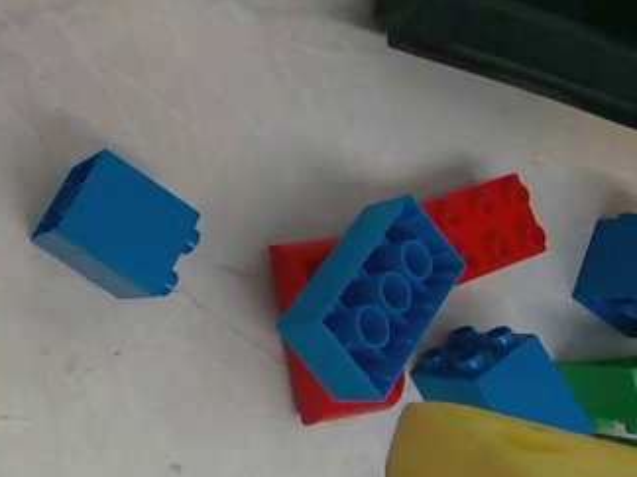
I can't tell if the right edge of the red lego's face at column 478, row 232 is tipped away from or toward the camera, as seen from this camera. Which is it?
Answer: Away from the camera.
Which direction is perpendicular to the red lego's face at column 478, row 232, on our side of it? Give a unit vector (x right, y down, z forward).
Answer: [0.53, -0.14, -0.84]
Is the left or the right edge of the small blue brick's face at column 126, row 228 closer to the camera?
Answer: The left edge.
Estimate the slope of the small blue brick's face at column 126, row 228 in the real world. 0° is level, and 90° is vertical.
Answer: 4°.
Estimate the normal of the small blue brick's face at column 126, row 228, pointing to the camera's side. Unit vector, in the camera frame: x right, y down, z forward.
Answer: [0.57, -0.05, -0.82]
